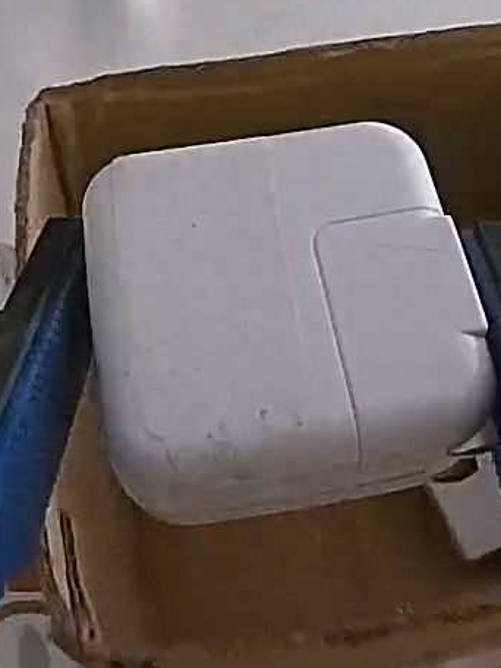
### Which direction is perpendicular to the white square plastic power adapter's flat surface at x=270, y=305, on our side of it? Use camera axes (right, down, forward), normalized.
x=-0.04, y=-0.34, z=-0.94

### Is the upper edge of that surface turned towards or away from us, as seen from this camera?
Away from us.

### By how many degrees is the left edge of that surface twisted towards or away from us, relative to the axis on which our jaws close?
2° away from us.

